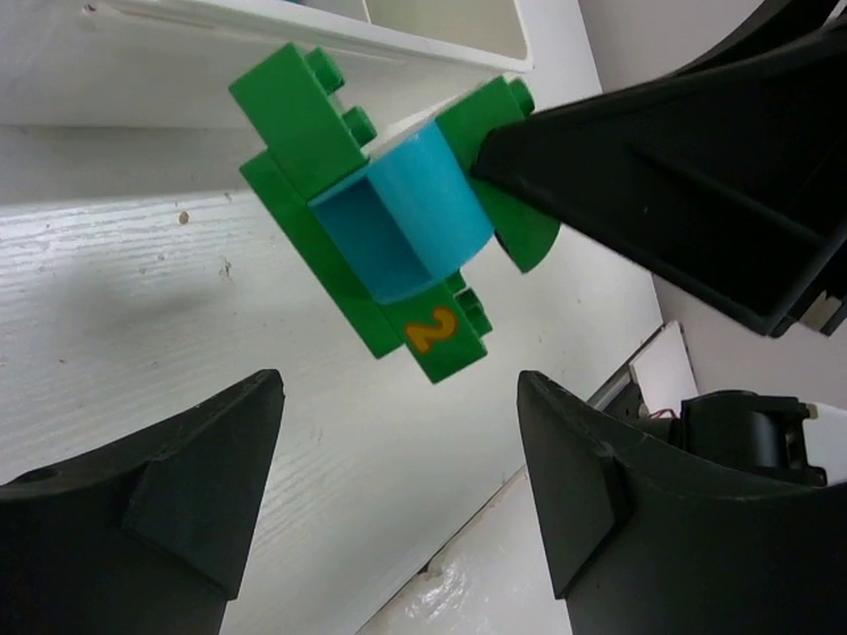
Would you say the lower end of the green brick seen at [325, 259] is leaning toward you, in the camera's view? No.
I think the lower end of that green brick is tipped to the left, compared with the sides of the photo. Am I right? No.
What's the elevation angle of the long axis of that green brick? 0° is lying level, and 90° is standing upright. 2°.
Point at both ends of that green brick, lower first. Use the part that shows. [391, 351] and [253, 158]
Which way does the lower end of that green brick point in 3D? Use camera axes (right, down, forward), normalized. [0.53, 0.78, 0.33]
